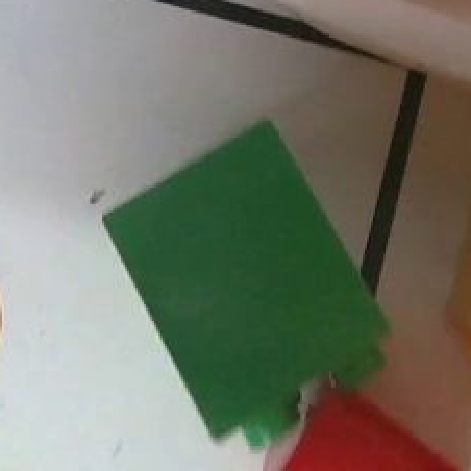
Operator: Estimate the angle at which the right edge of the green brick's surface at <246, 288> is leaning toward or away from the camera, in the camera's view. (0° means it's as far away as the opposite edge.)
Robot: toward by 4 deg
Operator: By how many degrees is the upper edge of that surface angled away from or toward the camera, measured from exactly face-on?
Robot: toward by 4 deg
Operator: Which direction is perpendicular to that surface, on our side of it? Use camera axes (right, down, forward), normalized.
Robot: (-0.09, 0.01, -1.00)
